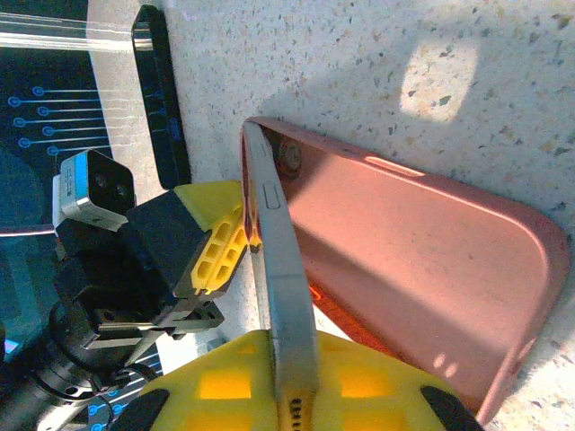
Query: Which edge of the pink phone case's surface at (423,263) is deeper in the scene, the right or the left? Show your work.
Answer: Normal (right, down, forward): (-0.82, 0.23, -0.52)
Result: left
